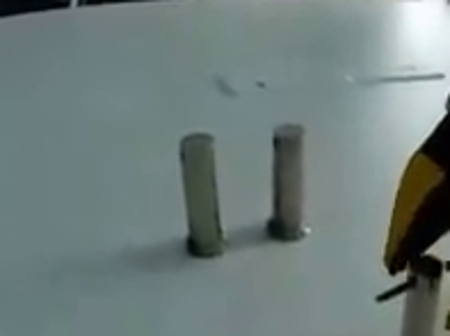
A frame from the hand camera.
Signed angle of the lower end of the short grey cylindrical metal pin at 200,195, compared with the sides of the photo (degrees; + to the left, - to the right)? -5
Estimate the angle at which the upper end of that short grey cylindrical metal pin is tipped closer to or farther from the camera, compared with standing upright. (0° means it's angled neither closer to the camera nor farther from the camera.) 2° farther.
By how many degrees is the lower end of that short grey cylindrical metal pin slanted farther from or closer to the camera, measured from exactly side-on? 30° farther.
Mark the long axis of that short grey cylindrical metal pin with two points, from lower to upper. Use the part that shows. 208,257 and 196,133
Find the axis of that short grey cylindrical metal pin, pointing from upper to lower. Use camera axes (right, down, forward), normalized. x=0.04, y=0.89, z=0.45
